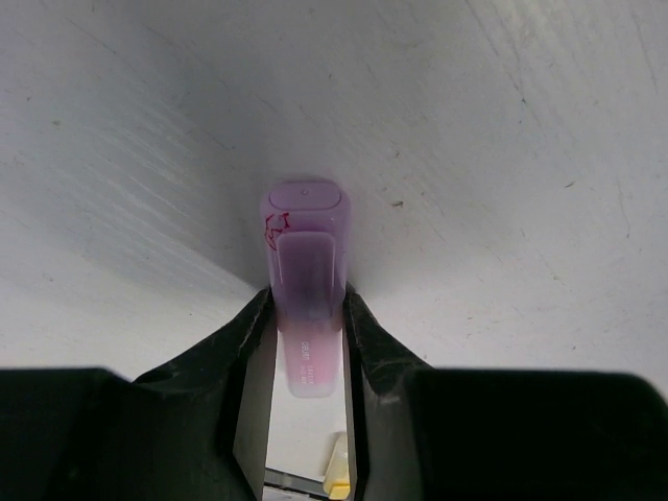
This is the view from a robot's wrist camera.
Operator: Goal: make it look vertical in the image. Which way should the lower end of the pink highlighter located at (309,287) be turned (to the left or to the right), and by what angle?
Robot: Turn it 1 degree to the left
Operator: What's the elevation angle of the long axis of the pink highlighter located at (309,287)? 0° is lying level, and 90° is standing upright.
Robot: 1 degree
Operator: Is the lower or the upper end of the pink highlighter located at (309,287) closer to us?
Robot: The upper end
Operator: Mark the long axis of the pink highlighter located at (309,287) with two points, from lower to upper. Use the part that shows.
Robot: (311,397) and (306,181)
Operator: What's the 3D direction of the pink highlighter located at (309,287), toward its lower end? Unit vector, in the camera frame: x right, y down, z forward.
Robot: (-0.03, 0.68, 0.73)
